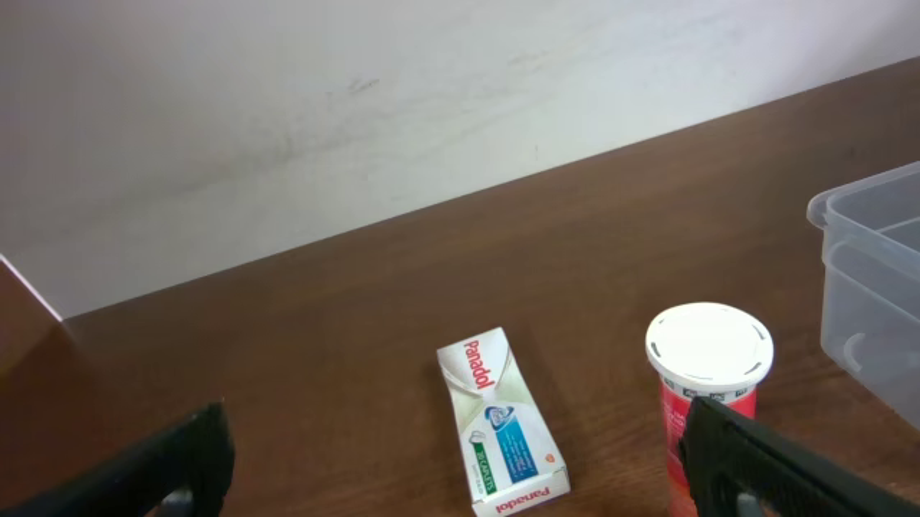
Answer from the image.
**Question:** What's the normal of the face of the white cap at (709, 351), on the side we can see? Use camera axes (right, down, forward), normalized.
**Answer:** [-0.32, -0.74, -0.60]

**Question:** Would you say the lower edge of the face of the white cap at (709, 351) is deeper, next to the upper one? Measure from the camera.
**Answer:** no

